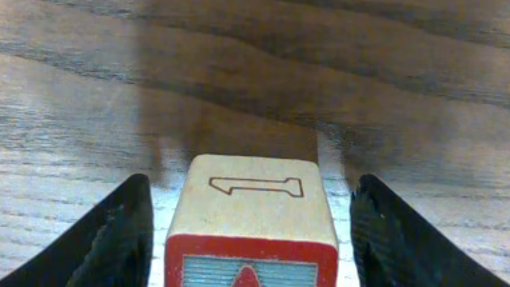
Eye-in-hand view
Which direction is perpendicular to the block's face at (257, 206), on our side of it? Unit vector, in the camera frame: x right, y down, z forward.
x=0.06, y=-0.91, z=-0.42

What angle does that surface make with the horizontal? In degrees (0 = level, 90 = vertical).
89°.

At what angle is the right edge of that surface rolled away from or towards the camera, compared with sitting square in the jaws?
2° away from the camera.

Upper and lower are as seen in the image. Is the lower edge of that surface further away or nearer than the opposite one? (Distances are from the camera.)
Nearer.

